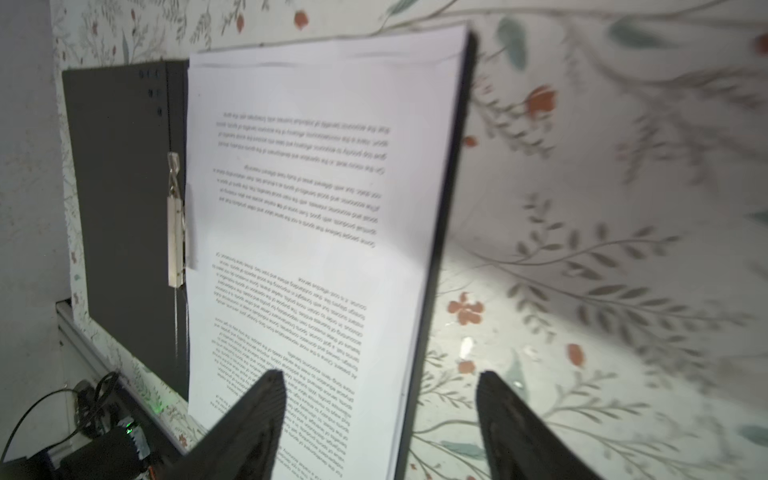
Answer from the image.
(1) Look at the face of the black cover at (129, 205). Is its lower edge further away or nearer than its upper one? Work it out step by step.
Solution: Normal (right, down, forward): x=-0.45, y=0.14, z=-0.88
Result: Further away.
